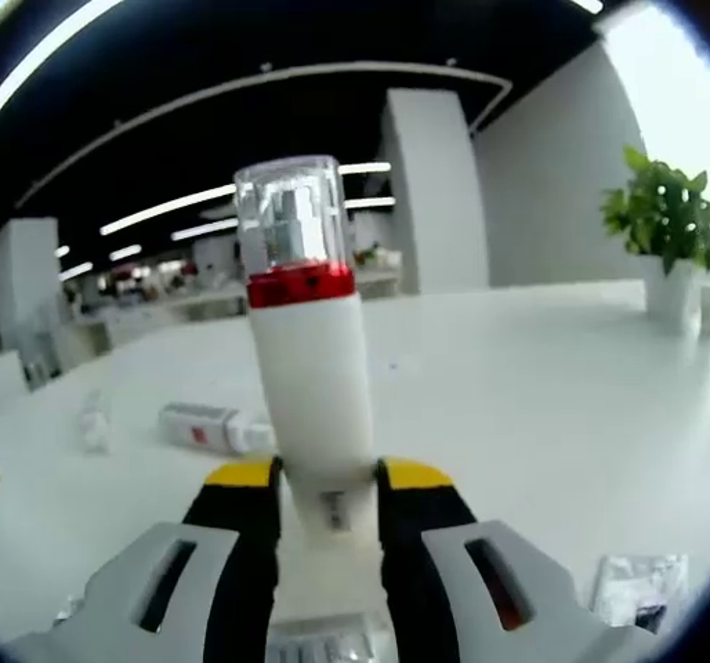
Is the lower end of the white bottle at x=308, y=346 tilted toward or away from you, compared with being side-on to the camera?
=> away
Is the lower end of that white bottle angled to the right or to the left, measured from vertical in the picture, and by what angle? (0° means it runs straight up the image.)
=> right by 7 degrees
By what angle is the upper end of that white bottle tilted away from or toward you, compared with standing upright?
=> away by 4 degrees
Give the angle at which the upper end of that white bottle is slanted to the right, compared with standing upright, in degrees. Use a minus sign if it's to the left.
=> 1
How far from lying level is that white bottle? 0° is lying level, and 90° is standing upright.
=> 86 degrees
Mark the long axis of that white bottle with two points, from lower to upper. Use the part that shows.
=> x=335, y=532 and x=288, y=159
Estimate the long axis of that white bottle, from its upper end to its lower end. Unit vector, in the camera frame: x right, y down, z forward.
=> [0.10, 0.98, 0.16]
